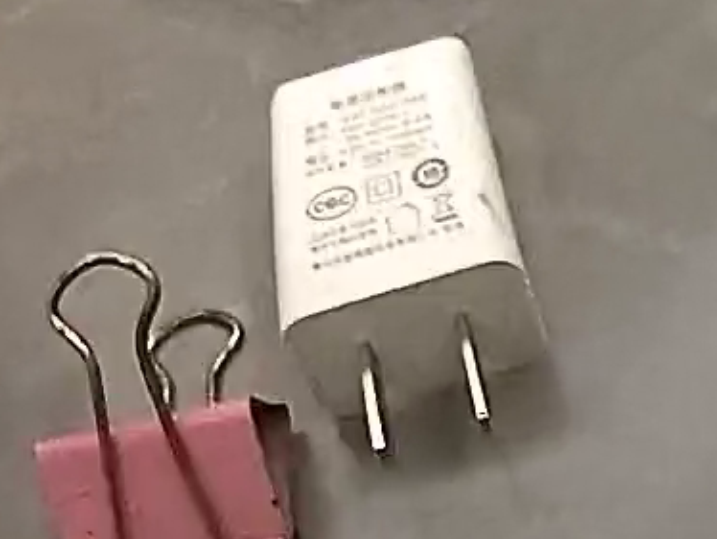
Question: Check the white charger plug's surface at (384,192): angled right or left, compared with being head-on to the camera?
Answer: left

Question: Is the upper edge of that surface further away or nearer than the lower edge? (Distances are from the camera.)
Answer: further away

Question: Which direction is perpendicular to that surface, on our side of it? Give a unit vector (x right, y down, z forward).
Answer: [-0.30, -0.60, -0.75]

